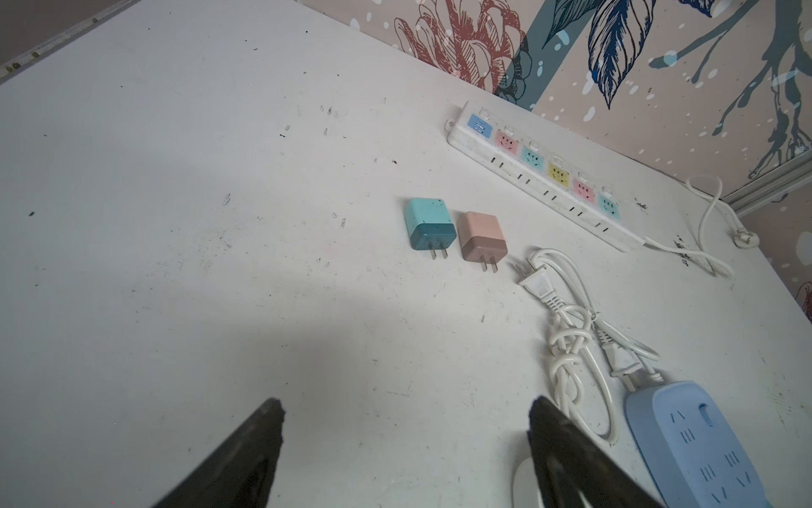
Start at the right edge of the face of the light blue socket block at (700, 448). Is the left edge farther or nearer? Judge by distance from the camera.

nearer

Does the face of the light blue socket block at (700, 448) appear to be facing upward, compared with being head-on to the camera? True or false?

true

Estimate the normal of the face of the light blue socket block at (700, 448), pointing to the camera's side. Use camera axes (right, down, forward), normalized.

[0.33, -0.51, -0.79]

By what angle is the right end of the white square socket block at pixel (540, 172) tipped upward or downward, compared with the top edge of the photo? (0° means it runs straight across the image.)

downward by 33 degrees

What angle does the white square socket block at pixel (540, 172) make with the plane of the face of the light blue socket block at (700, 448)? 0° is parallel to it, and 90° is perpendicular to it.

1 degree

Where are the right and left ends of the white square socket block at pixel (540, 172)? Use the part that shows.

(646, 240) and (451, 116)

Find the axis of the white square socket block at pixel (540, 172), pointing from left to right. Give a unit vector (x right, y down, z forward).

[0.87, 0.49, 0.06]

